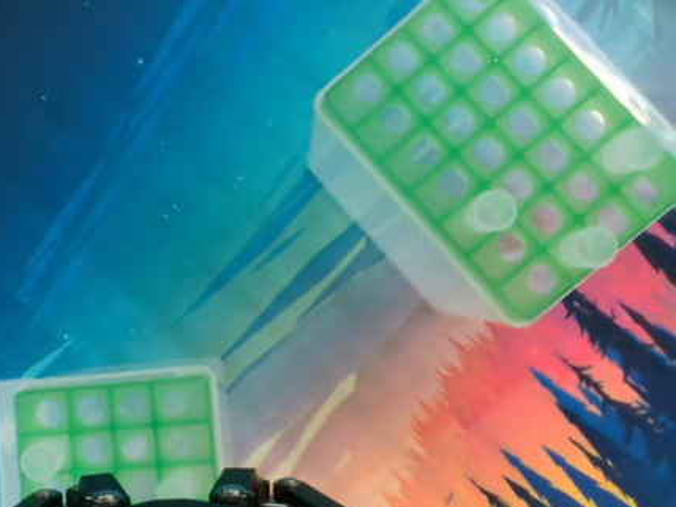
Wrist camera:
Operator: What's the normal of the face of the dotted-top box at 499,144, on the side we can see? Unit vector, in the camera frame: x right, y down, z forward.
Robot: x=0.07, y=-0.05, z=-1.00
